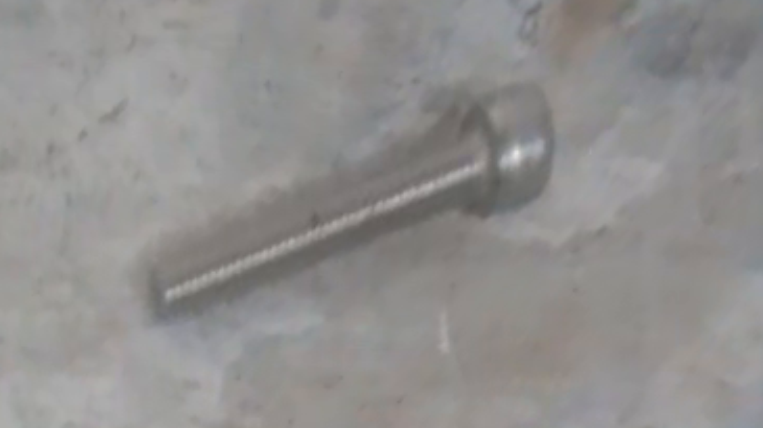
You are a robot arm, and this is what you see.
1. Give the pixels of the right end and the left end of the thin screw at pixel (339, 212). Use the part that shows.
(550, 127) and (146, 290)
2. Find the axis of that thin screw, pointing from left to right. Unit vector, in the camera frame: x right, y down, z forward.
[0.89, -0.24, 0.38]
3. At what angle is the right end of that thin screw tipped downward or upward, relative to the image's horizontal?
upward by 22 deg
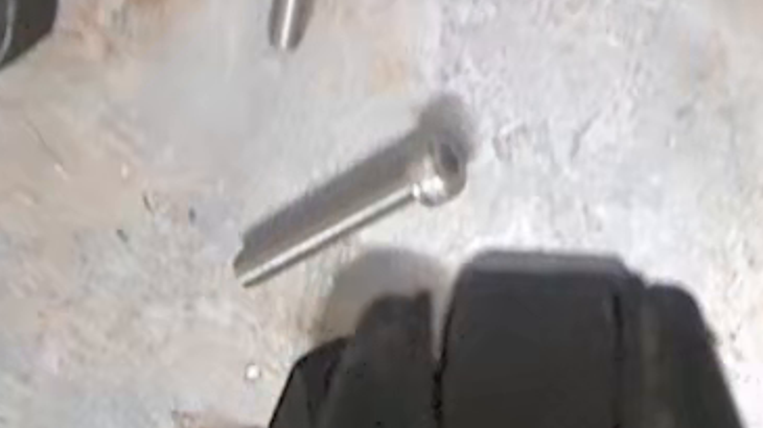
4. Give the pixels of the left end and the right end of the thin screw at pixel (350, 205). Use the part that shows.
(232, 267) and (463, 146)
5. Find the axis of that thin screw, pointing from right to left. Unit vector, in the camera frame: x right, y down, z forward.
[-0.78, 0.33, 0.53]
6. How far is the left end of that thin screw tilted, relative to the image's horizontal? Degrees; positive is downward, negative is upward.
28
